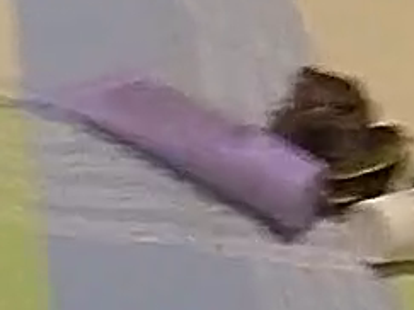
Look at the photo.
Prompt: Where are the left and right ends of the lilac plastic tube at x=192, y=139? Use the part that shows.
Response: x=59, y=78 and x=322, y=206

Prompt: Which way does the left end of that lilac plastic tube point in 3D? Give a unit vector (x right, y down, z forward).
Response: x=-0.83, y=-0.39, z=0.39

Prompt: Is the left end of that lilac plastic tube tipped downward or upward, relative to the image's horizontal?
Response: up

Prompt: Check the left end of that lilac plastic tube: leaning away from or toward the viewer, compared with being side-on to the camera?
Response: away

